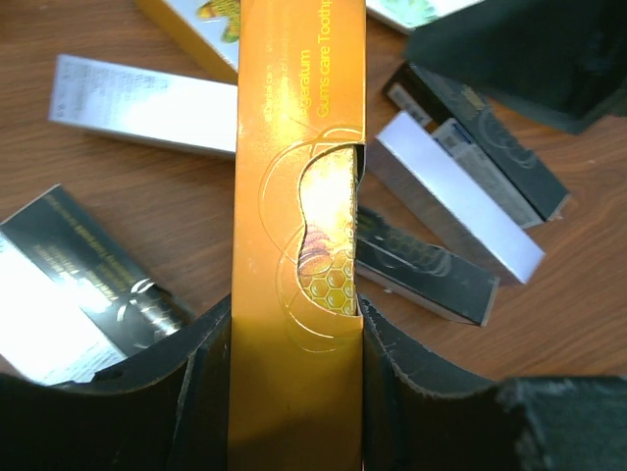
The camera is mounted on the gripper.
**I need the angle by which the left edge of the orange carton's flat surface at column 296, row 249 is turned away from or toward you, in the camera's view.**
Away by 9°.

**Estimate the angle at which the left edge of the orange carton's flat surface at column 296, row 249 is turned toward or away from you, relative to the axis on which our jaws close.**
Away by 6°.

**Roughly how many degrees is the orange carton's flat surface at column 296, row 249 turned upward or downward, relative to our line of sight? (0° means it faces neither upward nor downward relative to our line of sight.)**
Up by 2°.

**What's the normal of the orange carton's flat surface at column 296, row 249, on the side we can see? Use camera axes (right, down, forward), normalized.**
(-0.11, -0.08, -0.99)

